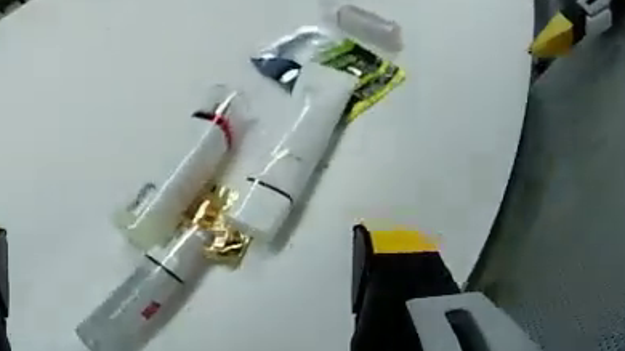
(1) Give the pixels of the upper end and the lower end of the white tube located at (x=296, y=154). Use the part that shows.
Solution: (x=338, y=70) and (x=248, y=234)
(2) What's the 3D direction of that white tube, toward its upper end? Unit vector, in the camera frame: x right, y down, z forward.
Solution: (0.38, -0.75, 0.55)
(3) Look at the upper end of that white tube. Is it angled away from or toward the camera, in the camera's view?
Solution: away from the camera
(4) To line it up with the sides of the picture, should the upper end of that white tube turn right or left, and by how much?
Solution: turn it 29 degrees left
